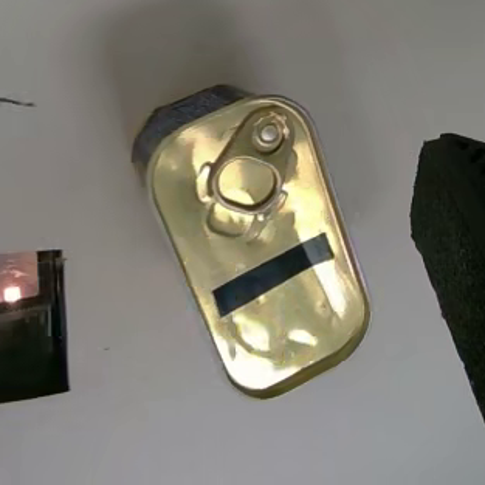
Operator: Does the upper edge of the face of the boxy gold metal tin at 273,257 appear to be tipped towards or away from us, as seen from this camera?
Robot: towards
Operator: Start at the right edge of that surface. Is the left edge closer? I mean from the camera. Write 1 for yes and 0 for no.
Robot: 1
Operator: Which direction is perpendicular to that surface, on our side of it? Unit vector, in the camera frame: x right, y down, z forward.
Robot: x=0.22, y=0.32, z=-0.92
